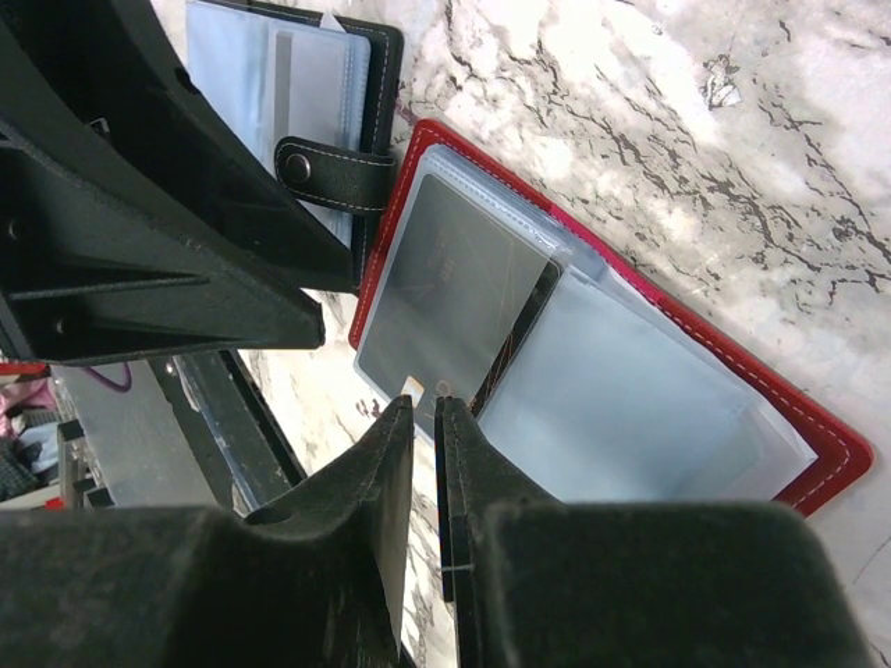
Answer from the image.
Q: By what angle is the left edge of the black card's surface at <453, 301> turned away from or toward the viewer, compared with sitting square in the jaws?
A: away from the viewer by 39°
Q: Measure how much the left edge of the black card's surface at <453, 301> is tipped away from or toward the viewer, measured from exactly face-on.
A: away from the viewer by 40°
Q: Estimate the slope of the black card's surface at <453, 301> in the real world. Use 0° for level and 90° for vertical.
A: 6°
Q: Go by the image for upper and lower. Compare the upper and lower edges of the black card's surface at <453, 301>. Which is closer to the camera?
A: the upper edge
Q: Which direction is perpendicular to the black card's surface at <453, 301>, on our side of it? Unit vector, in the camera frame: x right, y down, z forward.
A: [-0.63, 0.28, -0.72]
